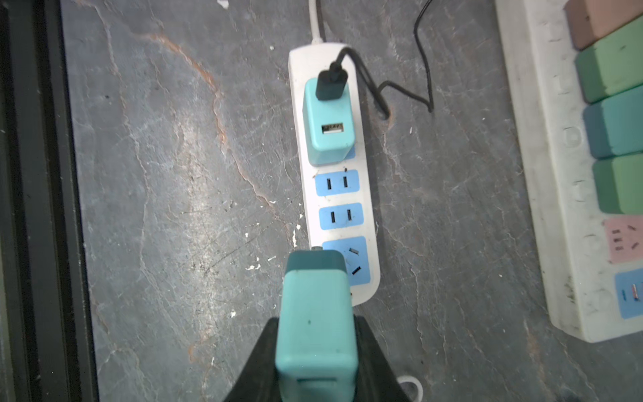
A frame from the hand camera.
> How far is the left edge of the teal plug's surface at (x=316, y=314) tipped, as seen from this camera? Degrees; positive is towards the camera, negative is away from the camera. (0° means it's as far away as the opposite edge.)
-2
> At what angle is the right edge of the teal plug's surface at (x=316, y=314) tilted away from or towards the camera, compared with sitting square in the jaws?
2° towards the camera
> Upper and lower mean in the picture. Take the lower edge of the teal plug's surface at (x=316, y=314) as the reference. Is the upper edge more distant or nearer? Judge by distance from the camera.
more distant
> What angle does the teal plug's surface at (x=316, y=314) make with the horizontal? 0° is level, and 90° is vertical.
52°
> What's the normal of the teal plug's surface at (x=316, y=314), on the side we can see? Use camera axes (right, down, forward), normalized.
[-0.02, -0.80, -0.60]
